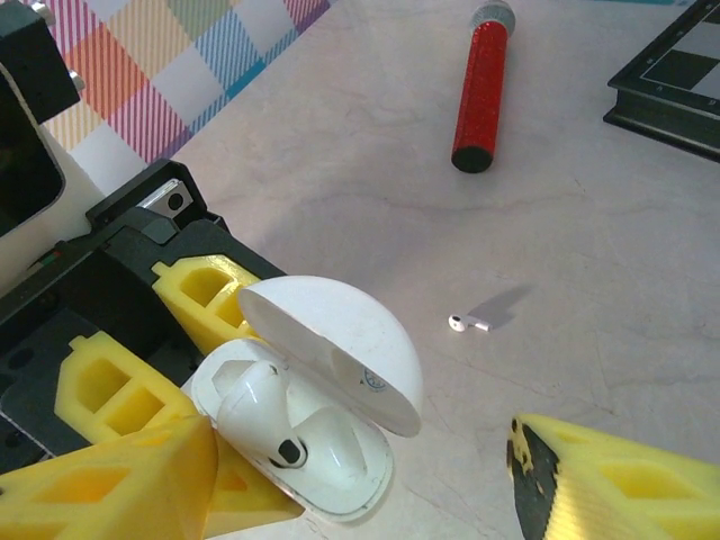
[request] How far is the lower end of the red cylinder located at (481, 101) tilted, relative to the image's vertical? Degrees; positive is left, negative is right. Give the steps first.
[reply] Ends: lower (471, 172); upper (492, 20)
Result: 8
